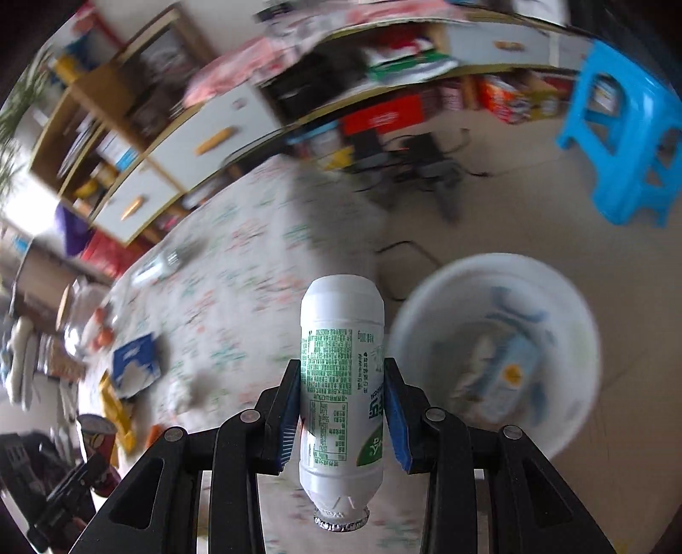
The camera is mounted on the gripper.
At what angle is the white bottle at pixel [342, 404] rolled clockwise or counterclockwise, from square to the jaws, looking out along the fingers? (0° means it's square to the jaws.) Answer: Counterclockwise by 1 deg
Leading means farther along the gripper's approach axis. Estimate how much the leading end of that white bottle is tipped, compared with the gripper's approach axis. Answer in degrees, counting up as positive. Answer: 59
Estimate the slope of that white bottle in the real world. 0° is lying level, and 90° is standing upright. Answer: 5 deg
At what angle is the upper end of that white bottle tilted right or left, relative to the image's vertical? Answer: Left by 1 deg
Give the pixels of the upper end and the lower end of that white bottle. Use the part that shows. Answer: [341, 275] and [344, 531]
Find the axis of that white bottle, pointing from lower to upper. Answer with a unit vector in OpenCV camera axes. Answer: (-0.01, -0.93, 0.37)
